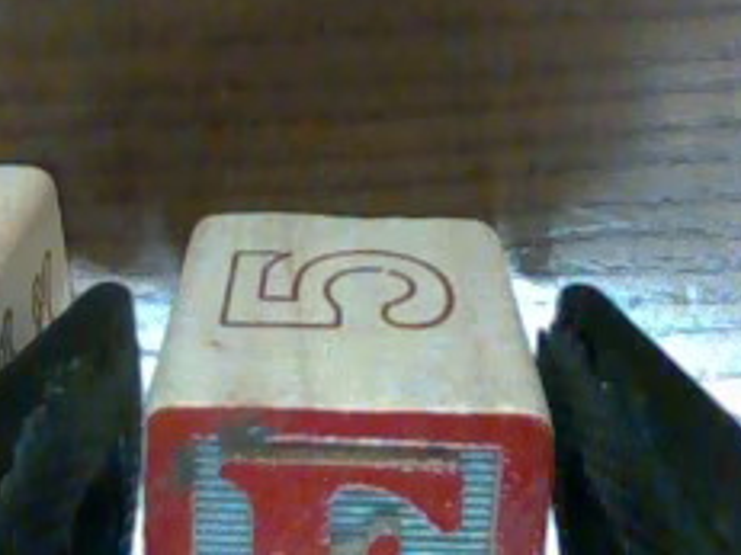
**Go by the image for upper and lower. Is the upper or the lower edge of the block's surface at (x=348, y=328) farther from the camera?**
Upper.

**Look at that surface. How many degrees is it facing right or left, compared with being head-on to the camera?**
0 degrees.

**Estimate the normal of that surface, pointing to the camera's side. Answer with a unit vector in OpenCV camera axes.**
x=0.01, y=-0.88, z=-0.47

